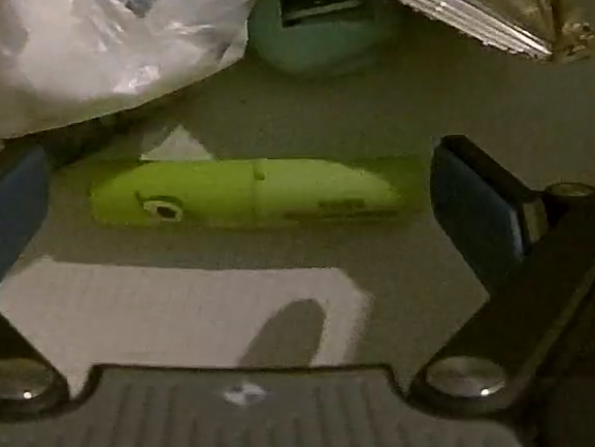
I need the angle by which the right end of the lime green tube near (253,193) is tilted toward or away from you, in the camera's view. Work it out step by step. Ends: right (428,184); left (78,194)
Axis, left to right (right, down, forward): [1.00, -0.03, -0.04]
Result: Toward me by 6 degrees
